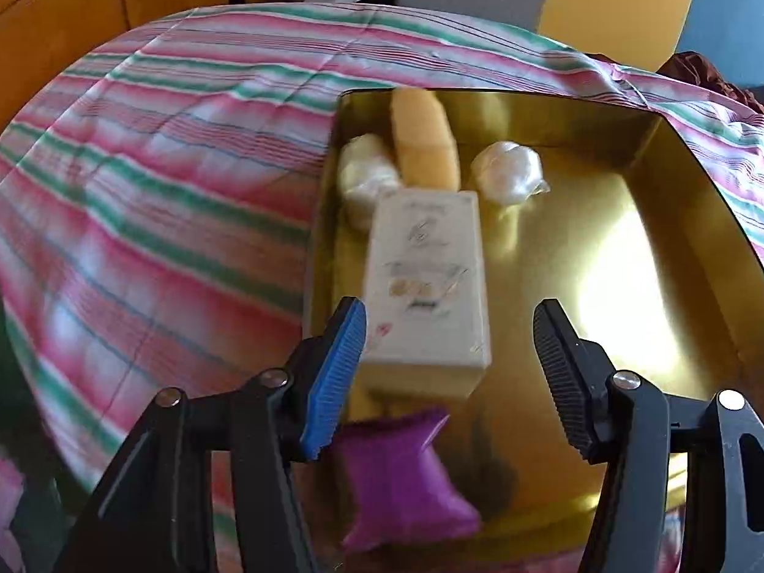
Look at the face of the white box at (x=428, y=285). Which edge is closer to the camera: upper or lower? The lower edge.
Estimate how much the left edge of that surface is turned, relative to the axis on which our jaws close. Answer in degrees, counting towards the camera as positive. 7
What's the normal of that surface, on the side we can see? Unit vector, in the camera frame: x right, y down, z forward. (-0.01, -0.52, -0.85)
